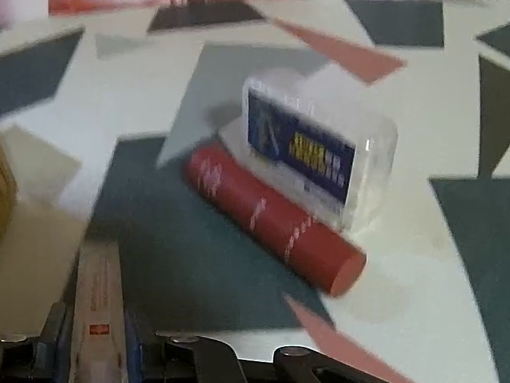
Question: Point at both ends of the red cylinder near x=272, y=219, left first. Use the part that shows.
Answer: x=190, y=153 and x=352, y=286

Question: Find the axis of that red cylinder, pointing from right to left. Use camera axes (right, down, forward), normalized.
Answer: (-0.67, -0.51, 0.54)

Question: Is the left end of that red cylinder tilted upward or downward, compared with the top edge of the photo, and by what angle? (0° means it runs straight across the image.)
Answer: 39 degrees up

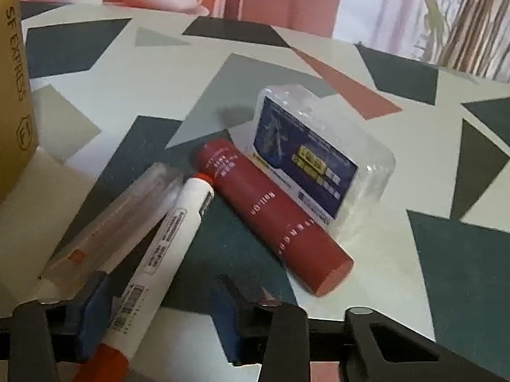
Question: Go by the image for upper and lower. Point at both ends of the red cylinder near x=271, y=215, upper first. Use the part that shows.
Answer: x=204, y=144 and x=336, y=286

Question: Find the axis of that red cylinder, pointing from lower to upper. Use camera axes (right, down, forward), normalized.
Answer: (-0.61, -0.62, 0.49)

